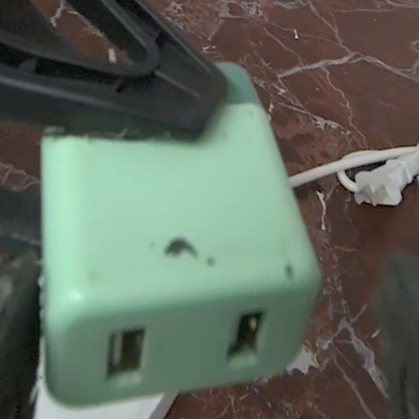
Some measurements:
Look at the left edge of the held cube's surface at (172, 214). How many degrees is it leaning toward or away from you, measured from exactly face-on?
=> Toward by 8°
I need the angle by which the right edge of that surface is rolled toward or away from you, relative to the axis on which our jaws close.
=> Away by 8°
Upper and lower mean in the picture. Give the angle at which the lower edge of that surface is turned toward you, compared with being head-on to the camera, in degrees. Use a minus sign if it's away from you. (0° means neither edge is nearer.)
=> 33
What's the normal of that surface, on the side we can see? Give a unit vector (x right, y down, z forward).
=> [0.15, -0.55, -0.82]
